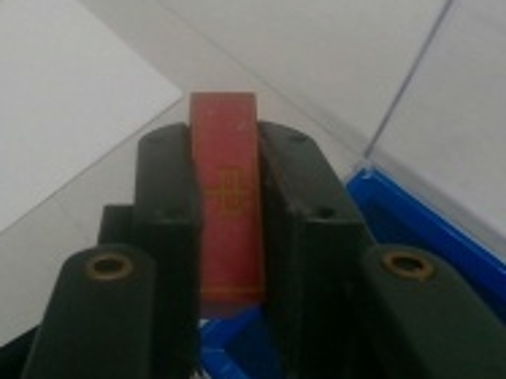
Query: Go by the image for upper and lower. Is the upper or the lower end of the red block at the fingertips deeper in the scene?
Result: Upper.
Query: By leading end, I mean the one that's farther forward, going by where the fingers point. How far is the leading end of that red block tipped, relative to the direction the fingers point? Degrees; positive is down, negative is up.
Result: -45
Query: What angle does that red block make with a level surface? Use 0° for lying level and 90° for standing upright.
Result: 5 degrees.
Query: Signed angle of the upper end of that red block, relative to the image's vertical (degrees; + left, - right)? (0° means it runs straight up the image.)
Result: 3
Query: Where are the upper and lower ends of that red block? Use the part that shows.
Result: x=224, y=91 and x=235, y=314
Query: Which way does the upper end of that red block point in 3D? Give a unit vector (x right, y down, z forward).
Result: [-0.06, -0.92, 0.39]
